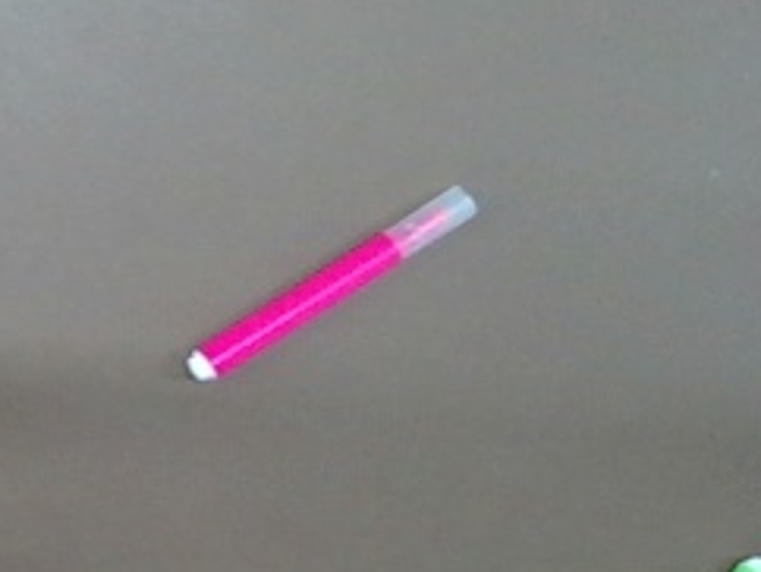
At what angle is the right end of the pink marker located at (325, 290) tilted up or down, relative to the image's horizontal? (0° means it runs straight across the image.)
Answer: Up by 32°
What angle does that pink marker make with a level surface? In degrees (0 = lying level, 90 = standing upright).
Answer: 1°
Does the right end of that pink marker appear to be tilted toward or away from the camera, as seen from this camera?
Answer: Away from the camera
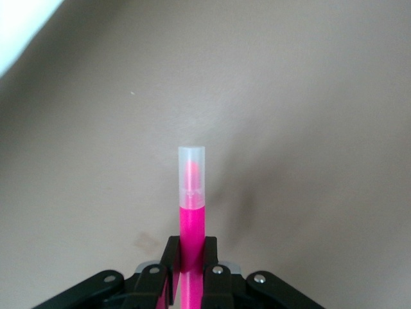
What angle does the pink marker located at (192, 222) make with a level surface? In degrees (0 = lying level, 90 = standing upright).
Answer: 9°
